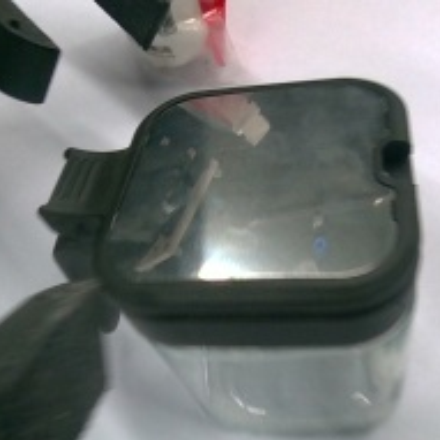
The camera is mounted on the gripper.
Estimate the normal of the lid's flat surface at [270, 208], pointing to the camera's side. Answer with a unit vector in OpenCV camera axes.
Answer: x=-0.23, y=-0.65, z=-0.73
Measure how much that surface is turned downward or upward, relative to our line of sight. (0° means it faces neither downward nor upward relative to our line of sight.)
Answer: 42° upward
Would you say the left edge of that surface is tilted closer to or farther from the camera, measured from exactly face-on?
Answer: Farther from the camera
